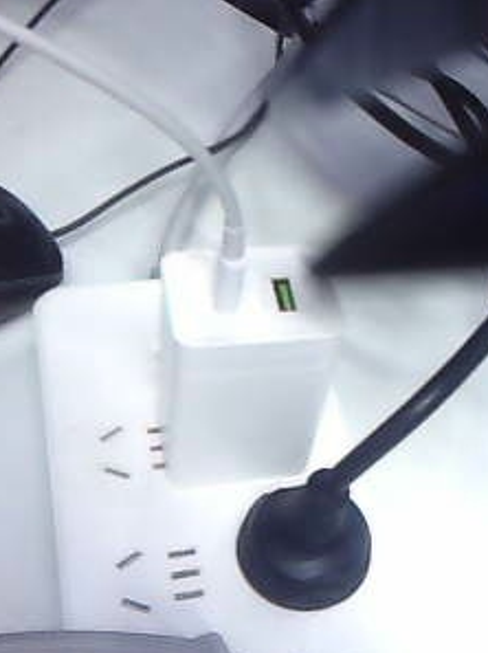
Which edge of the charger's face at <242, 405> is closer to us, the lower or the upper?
Upper
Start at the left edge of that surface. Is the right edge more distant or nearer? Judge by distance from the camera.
More distant
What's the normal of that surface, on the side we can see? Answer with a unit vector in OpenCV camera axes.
x=0.14, y=0.77, z=-0.63
